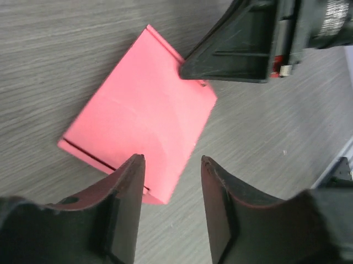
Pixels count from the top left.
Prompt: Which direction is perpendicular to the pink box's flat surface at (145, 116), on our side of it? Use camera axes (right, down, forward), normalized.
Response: x=0.54, y=-0.08, z=-0.84

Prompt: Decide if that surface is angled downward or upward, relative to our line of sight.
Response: Up.

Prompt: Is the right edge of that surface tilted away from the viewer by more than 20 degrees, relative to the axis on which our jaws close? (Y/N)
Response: Y

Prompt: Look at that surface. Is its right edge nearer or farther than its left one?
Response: Farther.

